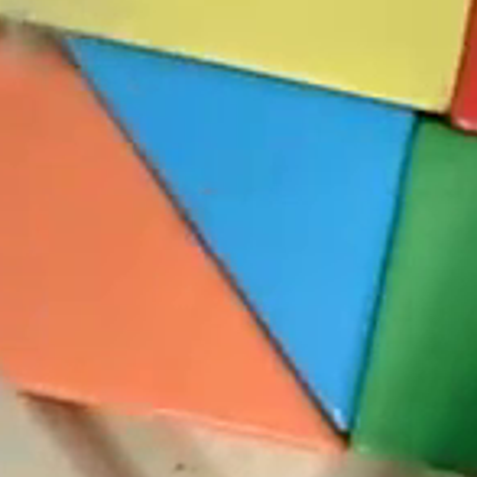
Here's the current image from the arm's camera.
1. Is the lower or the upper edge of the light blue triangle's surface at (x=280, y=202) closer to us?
upper
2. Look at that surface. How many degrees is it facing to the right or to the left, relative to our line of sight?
left by 13°
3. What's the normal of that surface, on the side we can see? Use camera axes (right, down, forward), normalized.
(-0.25, 0.17, -0.95)
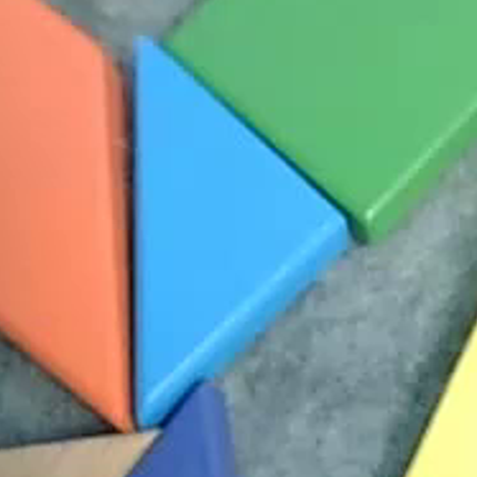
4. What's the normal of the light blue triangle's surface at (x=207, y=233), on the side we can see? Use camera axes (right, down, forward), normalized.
(-0.23, -0.39, -0.89)
